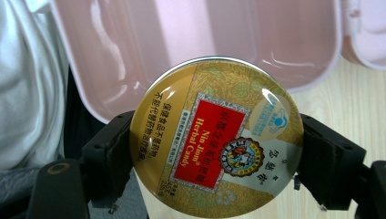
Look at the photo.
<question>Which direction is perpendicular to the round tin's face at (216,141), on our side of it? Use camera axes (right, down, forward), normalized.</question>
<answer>x=-0.03, y=0.28, z=-0.96</answer>
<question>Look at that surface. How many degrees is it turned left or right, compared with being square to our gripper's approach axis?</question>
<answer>left by 2 degrees</answer>
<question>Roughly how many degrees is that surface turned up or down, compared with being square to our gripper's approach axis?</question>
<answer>up by 2 degrees</answer>
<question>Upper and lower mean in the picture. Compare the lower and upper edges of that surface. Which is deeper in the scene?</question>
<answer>lower</answer>
